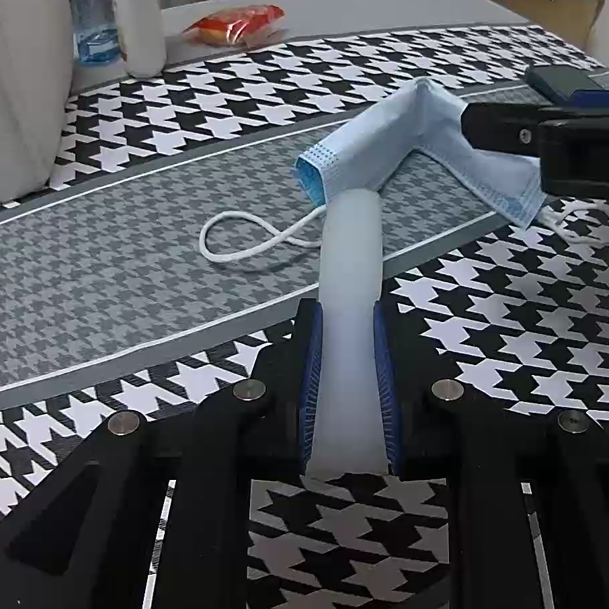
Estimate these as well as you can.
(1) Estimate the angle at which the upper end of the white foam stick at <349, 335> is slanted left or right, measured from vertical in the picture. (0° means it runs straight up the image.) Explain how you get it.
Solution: Ends: upper <354, 189>; lower <343, 479>
Result: Right by 2 degrees.
